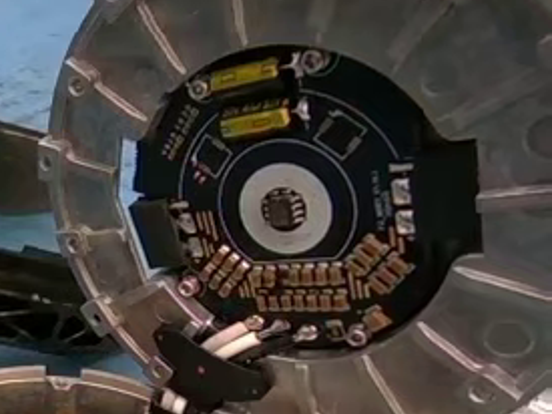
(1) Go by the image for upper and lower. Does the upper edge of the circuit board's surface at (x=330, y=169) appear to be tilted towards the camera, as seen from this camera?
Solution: Yes
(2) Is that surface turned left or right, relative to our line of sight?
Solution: Left
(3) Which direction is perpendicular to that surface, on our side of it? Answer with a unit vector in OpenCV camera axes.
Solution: [-0.42, 0.35, -0.84]
